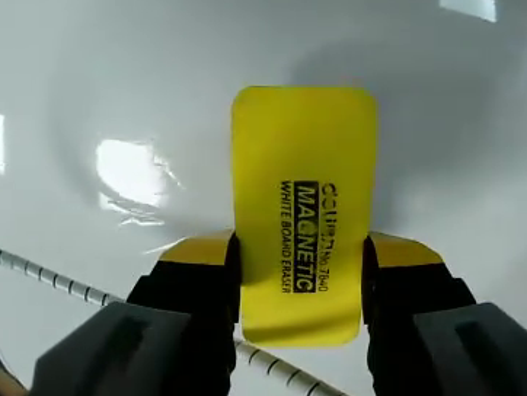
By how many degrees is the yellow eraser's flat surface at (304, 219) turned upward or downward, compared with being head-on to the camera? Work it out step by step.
Normal (right, down, forward): (-0.09, 0.27, -0.96)
Result: down by 20 deg

